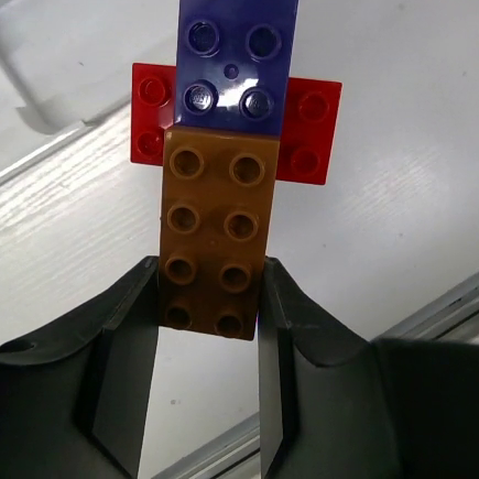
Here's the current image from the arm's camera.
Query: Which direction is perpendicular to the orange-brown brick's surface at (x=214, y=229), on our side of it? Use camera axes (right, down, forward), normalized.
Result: (0.00, 0.37, -0.93)
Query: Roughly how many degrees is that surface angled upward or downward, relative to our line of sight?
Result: downward by 20 deg
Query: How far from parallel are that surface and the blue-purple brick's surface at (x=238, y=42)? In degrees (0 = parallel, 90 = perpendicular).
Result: 3 deg
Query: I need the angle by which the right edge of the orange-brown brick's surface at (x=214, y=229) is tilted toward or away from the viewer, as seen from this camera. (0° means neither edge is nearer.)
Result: toward the viewer by 3 deg
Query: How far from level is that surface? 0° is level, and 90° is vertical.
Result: 11 deg
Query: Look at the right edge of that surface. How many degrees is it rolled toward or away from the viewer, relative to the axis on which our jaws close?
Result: toward the viewer by 2 deg
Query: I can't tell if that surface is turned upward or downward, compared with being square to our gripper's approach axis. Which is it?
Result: upward
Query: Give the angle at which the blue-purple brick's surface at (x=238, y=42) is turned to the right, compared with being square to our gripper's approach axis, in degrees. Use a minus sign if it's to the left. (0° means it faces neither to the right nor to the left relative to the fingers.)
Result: -4
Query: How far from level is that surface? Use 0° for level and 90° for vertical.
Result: 12 deg
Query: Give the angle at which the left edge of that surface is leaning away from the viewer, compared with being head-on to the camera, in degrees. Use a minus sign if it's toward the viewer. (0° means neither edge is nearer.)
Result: 2
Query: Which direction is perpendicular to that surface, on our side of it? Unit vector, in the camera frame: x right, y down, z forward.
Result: (-0.03, 0.34, -0.94)
